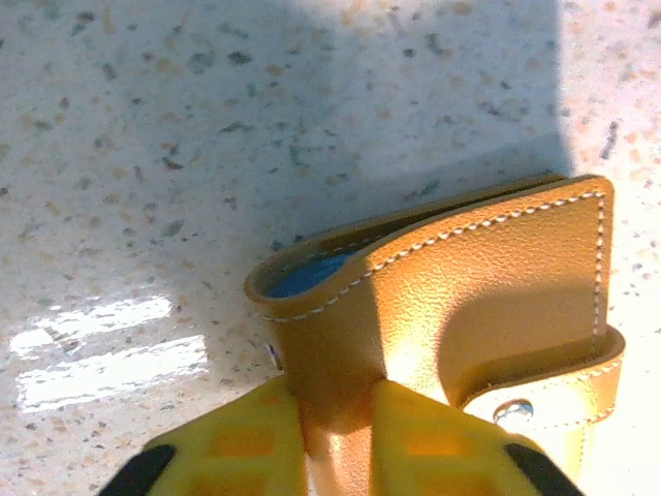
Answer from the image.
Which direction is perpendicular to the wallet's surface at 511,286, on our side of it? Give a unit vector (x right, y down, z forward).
(0.16, 0.34, -0.93)
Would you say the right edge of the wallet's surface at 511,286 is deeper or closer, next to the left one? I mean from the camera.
Deeper.
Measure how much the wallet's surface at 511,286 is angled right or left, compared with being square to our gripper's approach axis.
10 degrees right.
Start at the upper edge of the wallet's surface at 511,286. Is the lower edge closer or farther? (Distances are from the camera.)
Farther.
